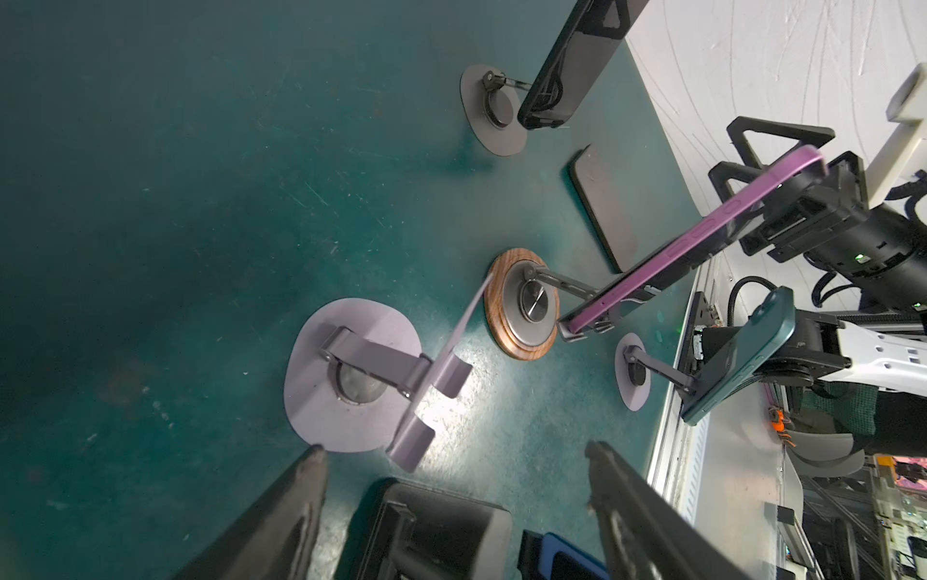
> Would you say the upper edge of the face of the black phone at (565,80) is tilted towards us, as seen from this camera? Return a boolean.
True
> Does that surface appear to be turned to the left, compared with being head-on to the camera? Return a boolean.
False
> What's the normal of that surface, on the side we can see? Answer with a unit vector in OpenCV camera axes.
x=0.40, y=0.82, z=-0.41
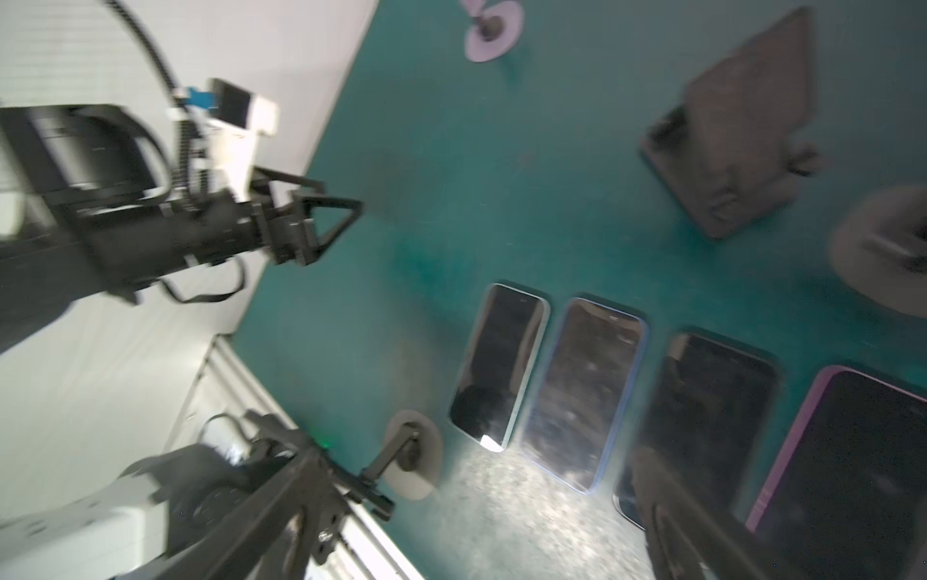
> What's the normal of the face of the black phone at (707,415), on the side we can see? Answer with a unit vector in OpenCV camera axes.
x=-0.49, y=-0.22, z=-0.84
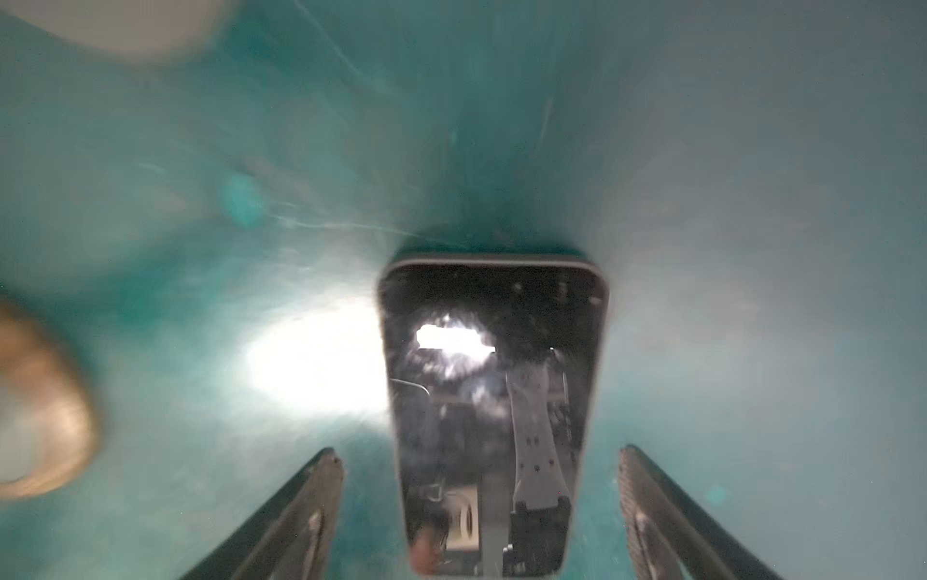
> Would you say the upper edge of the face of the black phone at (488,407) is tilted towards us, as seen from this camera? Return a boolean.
True
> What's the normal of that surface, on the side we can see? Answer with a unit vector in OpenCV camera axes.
x=-0.03, y=0.37, z=-0.93
